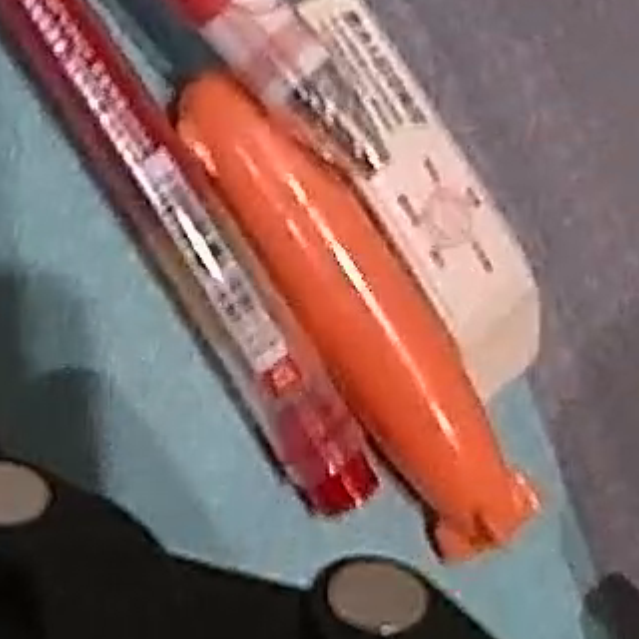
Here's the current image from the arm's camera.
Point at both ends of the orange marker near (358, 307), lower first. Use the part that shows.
(507, 540) and (197, 76)
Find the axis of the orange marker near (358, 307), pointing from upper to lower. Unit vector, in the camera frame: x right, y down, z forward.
[0.57, 0.81, 0.17]
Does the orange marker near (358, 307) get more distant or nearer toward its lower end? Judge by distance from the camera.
More distant
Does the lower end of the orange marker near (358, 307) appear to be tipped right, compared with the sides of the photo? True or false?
True
